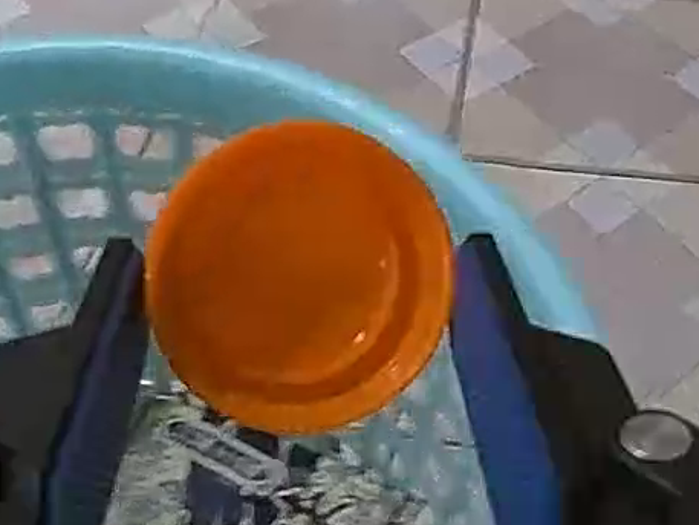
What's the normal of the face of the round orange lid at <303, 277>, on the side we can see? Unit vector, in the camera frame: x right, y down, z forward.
[0.20, 0.17, -0.97]
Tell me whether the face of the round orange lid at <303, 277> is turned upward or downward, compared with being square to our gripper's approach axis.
Up.
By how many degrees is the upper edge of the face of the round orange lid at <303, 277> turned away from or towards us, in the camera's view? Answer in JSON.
{"direction": "towards", "degrees": 11}
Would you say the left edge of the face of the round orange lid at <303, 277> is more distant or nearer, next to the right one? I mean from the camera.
Nearer.
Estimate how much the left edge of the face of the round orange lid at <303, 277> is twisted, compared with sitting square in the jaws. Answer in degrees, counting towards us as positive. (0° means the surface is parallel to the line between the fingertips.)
8
